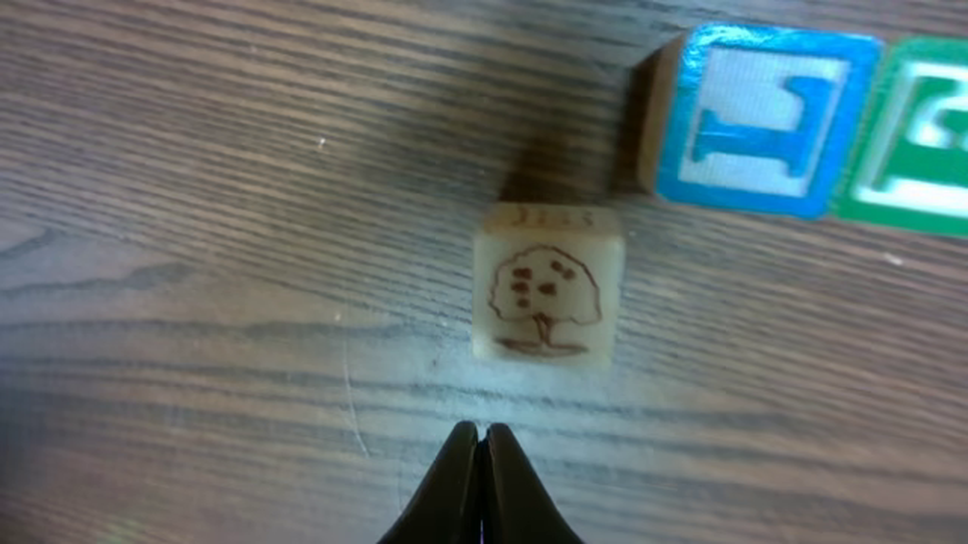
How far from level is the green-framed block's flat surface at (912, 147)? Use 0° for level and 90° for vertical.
0 deg
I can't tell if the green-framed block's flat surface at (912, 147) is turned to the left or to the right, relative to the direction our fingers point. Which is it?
Left
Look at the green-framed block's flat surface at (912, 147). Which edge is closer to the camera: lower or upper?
Upper
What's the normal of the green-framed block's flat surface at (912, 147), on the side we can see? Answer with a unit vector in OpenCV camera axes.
x=-0.17, y=0.32, z=-0.93
